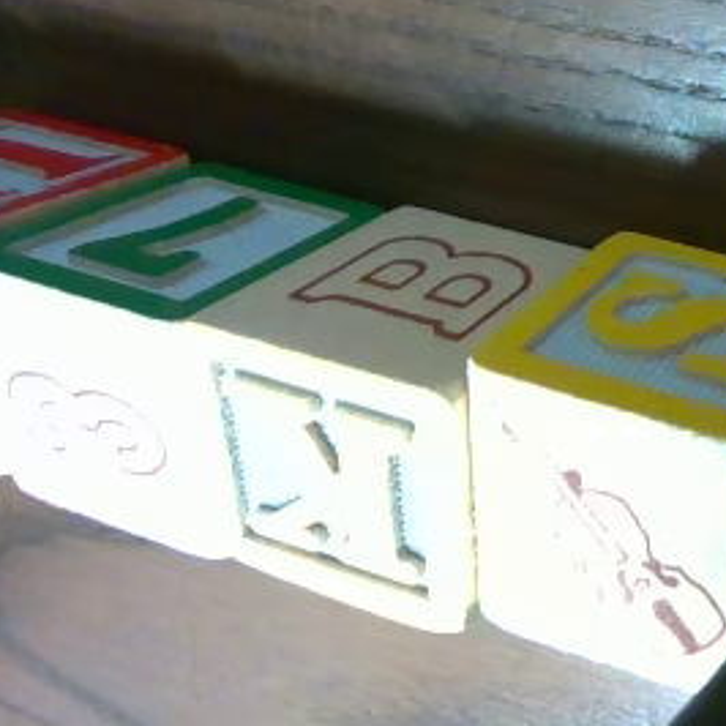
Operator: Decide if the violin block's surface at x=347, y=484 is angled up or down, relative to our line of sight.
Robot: down
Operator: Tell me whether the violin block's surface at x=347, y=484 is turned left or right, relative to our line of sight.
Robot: left
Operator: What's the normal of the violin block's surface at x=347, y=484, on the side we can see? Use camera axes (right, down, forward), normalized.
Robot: (-0.62, 0.42, -0.67)
